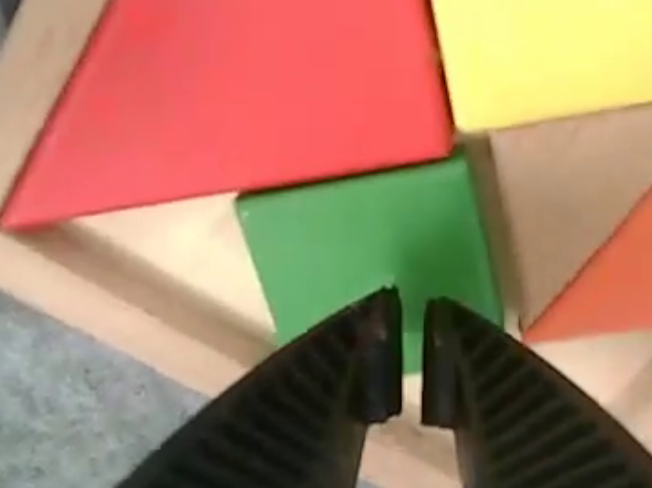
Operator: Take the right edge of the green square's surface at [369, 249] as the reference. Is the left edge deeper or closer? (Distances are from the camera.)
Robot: deeper
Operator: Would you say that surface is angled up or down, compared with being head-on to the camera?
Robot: down
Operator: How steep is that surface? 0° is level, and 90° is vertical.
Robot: 4 degrees
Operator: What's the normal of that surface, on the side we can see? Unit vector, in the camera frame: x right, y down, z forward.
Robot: x=-0.17, y=0.54, z=-0.83
